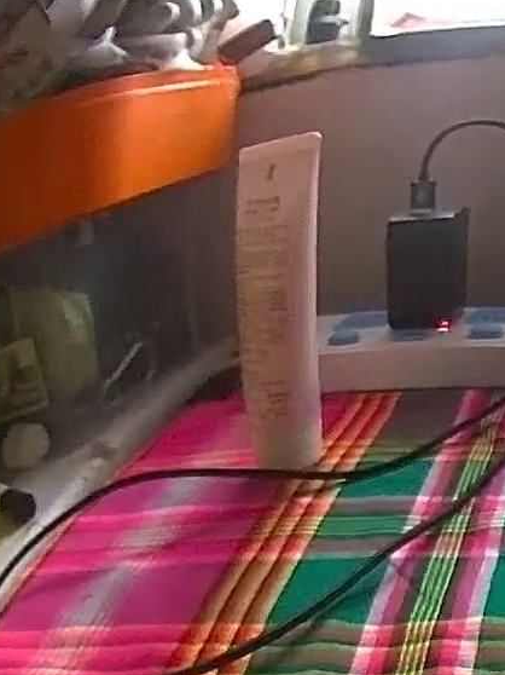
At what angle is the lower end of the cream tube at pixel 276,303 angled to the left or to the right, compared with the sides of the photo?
0°

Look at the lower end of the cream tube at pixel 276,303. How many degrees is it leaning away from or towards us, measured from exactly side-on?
away by 9°

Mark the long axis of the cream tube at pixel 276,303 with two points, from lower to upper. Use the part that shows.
285,473 and 287,135

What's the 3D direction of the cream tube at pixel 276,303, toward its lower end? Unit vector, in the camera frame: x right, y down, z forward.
[0.11, 0.98, 0.18]

